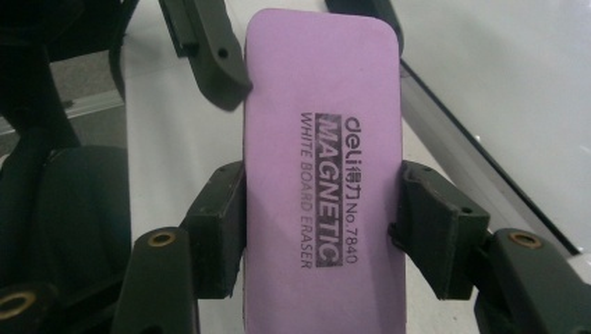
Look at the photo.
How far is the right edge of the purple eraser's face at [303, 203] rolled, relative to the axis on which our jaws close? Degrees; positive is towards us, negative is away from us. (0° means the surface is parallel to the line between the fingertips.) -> -6
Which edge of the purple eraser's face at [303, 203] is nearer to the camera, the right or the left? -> Left.
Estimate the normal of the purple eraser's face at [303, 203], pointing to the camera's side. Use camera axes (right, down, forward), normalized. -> [0.12, -0.06, -0.99]
